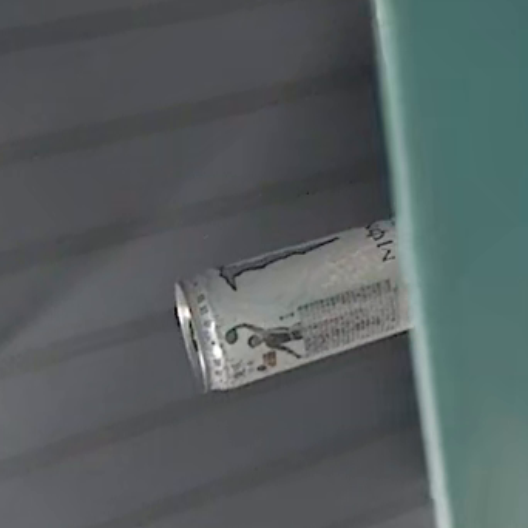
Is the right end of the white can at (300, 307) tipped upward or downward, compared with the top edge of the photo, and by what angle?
up by 18 degrees
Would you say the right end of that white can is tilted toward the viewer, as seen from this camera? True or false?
false
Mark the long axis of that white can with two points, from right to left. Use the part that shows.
(410, 271) and (184, 343)
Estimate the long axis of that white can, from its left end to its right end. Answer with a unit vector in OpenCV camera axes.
(0.94, -0.26, 0.21)
